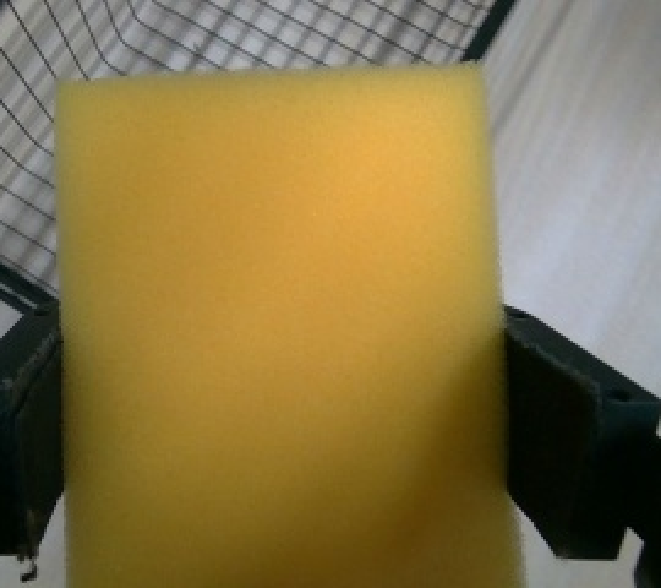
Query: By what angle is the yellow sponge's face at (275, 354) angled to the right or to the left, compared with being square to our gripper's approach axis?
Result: right by 1°
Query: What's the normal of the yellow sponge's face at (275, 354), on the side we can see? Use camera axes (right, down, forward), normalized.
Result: (0.22, -0.01, -0.98)
